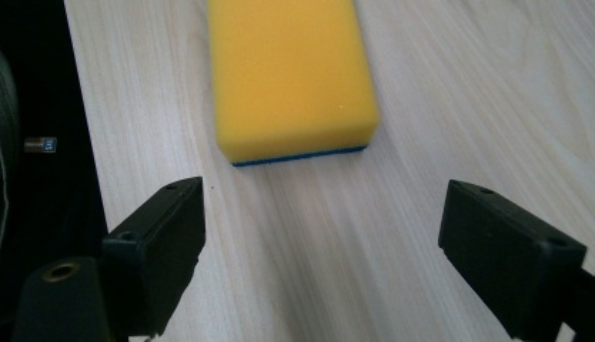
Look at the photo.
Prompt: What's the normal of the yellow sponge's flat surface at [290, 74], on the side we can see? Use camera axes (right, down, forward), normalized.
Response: x=-0.01, y=-0.24, z=-0.97

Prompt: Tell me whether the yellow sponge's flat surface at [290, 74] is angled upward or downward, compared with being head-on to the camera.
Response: upward

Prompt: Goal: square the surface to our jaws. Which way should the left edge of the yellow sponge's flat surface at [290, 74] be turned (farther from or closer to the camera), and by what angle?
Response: turn it 2° closer to the camera

